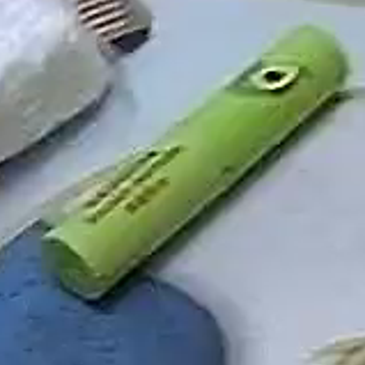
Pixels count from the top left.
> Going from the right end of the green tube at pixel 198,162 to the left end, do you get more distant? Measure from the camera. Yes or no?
no
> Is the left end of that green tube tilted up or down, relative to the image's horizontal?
down
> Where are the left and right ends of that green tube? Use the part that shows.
57,279 and 339,44
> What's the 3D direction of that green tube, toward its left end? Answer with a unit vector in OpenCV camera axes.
(-0.68, 0.57, -0.47)
